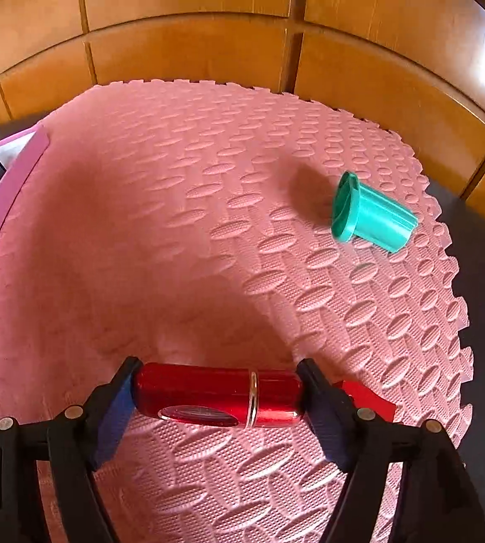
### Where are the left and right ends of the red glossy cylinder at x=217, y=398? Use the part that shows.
x=133, y=385 and x=302, y=402

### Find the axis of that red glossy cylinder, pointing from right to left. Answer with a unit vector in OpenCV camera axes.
(-1.00, -0.08, -0.01)

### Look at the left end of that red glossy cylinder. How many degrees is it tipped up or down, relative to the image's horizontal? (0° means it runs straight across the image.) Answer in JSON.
{"direction": "up", "degrees": 6}

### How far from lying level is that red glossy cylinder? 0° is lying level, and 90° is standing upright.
4 deg

